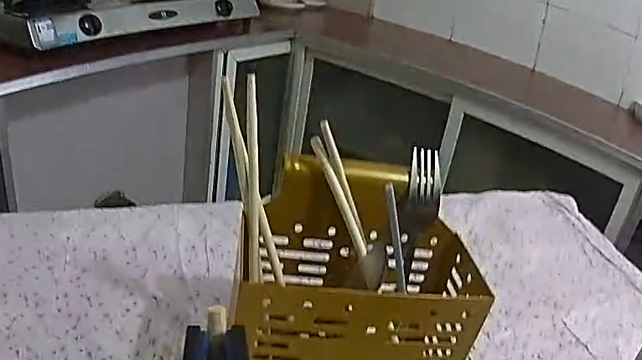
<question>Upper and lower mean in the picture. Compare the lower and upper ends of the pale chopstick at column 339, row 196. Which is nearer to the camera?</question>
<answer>the upper end</answer>
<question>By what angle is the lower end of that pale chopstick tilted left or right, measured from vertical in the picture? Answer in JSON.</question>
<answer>{"direction": "right", "degrees": 23}</answer>
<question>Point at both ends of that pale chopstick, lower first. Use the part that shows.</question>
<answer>column 364, row 256 and column 313, row 136</answer>
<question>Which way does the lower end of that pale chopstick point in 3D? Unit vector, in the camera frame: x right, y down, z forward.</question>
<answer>x=0.40, y=0.91, z=0.15</answer>
